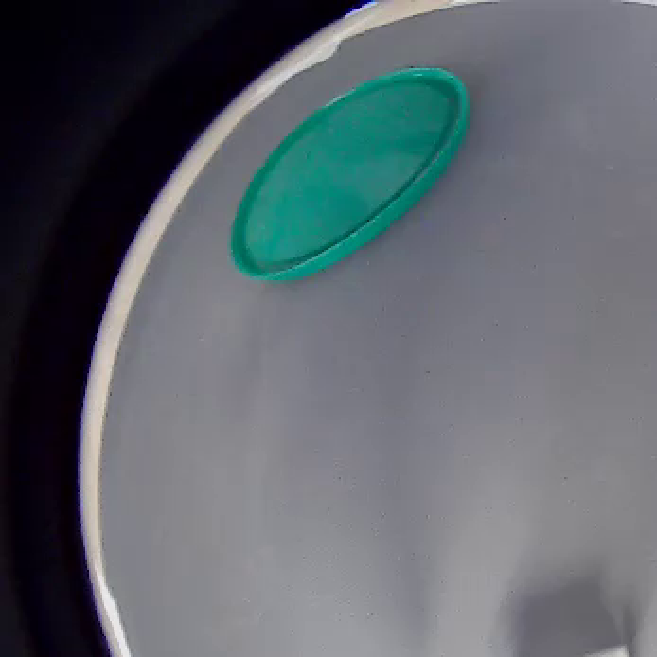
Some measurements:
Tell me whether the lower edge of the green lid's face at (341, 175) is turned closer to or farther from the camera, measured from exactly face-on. Closer to the camera.
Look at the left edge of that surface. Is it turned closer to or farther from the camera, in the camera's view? Farther from the camera.
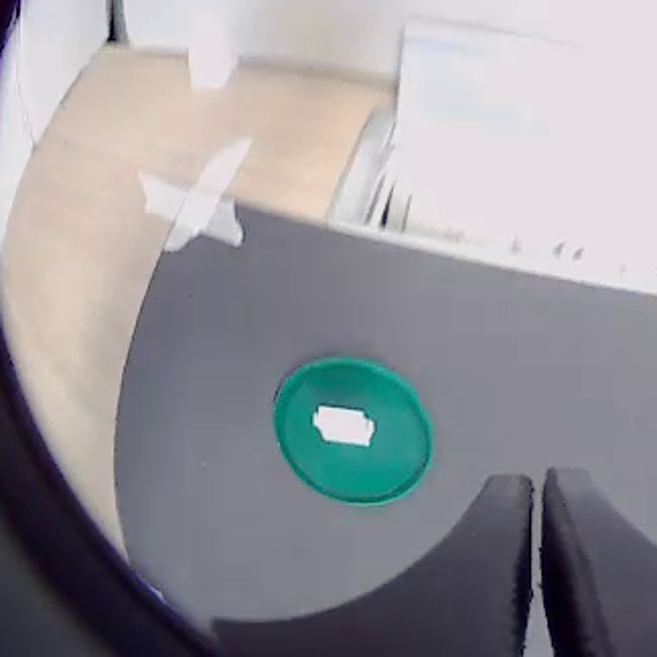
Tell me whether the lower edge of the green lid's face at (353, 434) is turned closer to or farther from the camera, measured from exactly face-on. Closer to the camera.
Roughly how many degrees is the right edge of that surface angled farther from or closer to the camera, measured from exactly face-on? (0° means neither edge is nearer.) Closer to the camera by 7 degrees.
